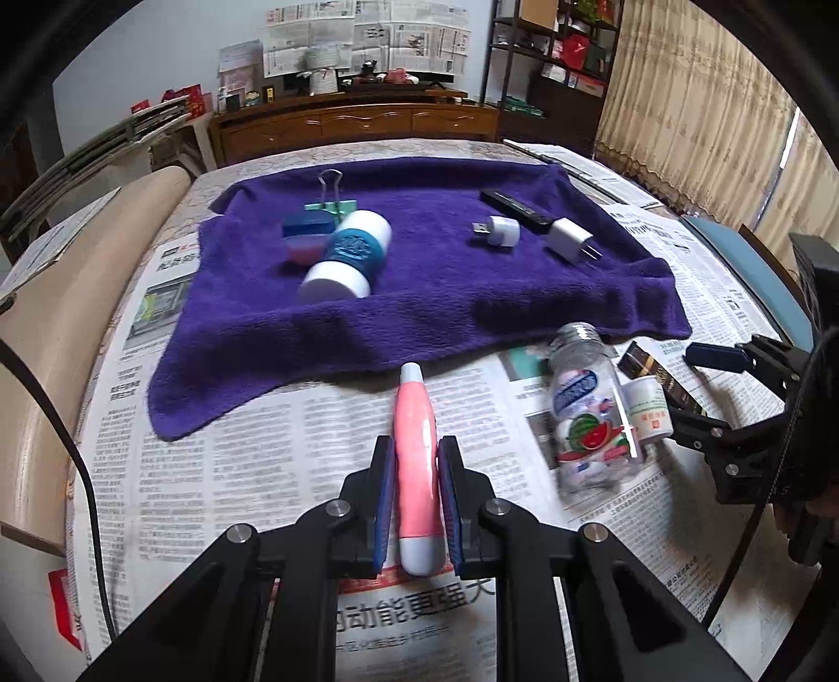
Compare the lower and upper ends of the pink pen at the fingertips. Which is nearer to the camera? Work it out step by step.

Ends: lower 425,575; upper 409,362
Axis, upper to lower (right, down, forward): (0.08, 0.78, -0.62)
Result: Lower.

